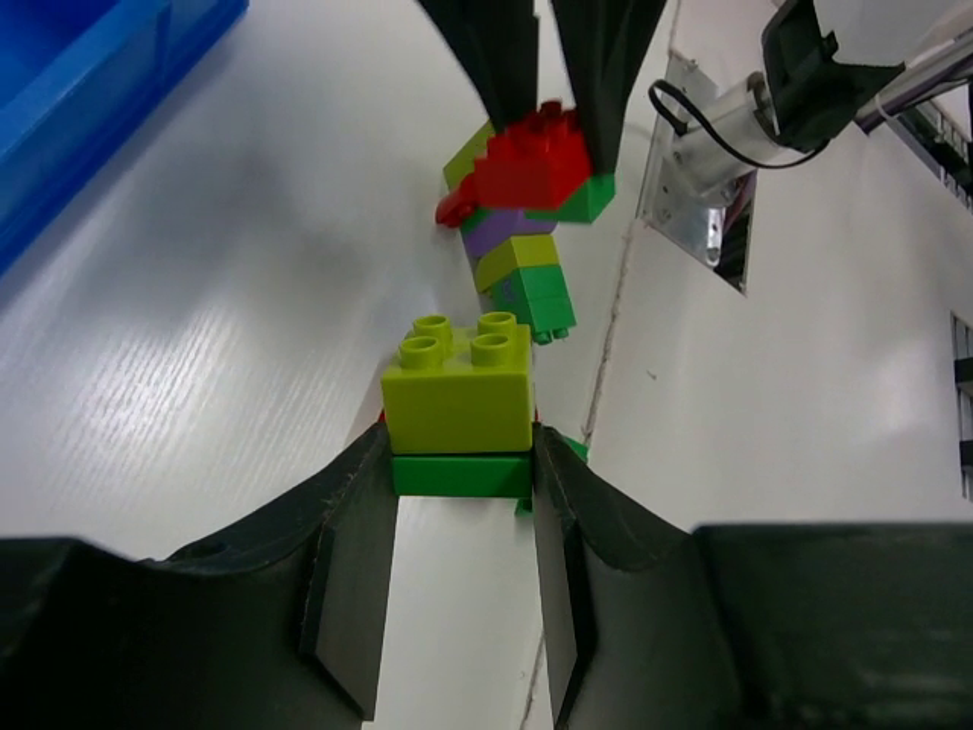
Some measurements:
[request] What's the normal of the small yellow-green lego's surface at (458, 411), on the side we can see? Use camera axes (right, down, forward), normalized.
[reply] [-0.08, 0.36, -0.93]
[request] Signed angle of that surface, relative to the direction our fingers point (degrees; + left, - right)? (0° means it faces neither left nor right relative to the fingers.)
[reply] 5
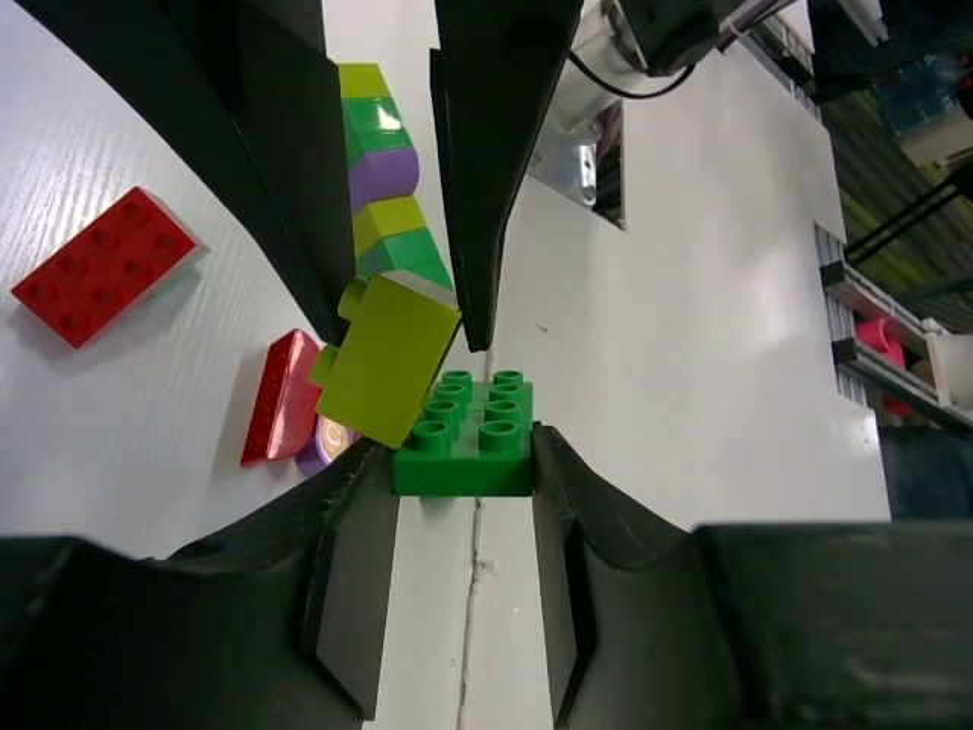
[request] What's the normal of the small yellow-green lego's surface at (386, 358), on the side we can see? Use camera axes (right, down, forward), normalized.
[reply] [-0.06, 0.16, -0.99]
